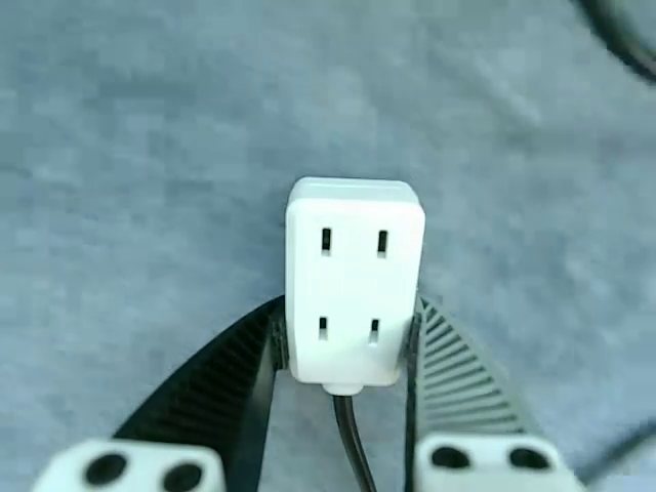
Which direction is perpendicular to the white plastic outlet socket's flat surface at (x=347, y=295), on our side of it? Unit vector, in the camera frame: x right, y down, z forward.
(0.01, 0.41, -0.91)
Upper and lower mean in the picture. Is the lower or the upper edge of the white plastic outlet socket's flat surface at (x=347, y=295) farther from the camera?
lower
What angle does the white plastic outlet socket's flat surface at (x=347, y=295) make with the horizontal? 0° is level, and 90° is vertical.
5°
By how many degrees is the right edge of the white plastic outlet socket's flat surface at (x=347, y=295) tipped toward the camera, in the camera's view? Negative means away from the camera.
-3
